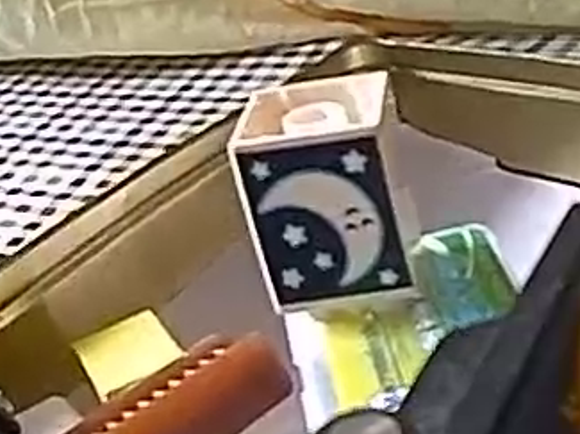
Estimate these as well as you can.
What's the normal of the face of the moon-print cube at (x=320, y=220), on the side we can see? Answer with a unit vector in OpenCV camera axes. [-0.13, 0.43, -0.89]
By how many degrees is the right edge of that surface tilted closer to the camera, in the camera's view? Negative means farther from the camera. 7
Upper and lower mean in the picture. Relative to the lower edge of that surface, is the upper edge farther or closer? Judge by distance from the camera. closer
